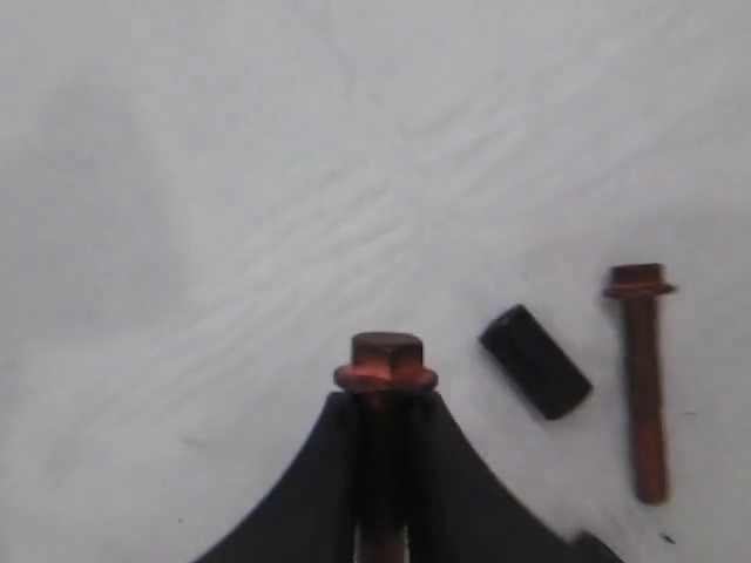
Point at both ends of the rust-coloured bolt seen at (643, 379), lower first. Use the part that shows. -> (652, 503) and (635, 264)
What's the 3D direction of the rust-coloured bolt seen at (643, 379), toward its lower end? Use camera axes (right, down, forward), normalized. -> (0.11, 0.99, 0.13)
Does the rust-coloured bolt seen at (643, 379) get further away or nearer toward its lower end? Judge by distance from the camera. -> Further away
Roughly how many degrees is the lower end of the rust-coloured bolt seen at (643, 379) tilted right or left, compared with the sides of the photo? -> Right by 4°
